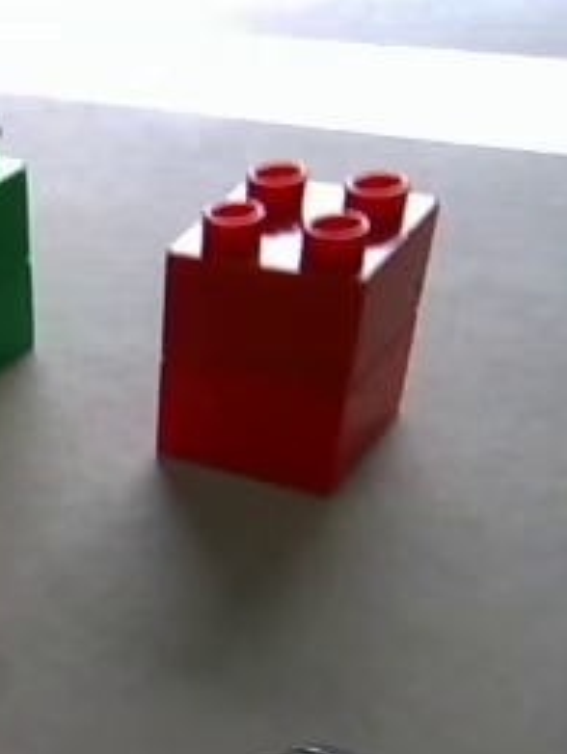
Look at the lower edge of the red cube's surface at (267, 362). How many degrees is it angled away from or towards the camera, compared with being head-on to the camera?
away from the camera by 24°

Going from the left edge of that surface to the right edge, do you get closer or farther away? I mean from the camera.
closer

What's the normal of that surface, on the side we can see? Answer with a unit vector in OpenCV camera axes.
(-0.33, 0.39, -0.86)

